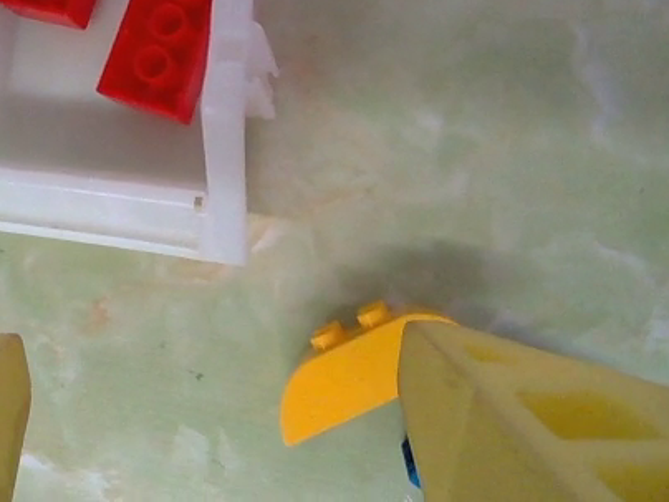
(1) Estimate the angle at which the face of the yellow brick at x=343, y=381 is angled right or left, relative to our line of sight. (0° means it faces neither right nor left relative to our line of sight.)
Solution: 2° left.
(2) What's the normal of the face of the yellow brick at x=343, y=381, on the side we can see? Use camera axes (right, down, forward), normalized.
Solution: [-0.04, 0.03, -1.00]
